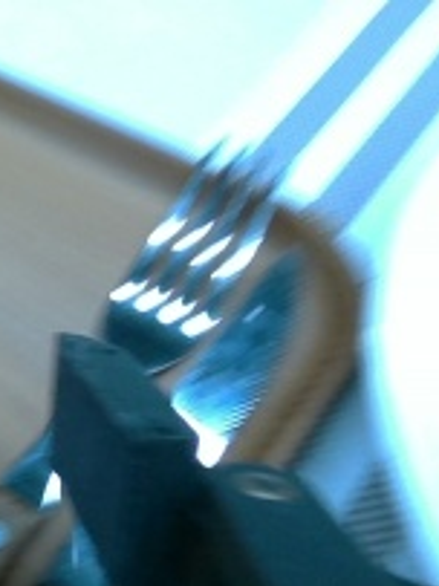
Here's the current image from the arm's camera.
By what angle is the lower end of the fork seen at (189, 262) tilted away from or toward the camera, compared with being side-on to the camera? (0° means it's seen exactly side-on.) 35 degrees toward the camera
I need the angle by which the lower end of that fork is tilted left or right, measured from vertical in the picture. 31 degrees left
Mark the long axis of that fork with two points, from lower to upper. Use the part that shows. (129, 360) and (256, 152)
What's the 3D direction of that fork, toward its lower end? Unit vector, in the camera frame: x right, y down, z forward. (-0.39, 0.75, -0.54)
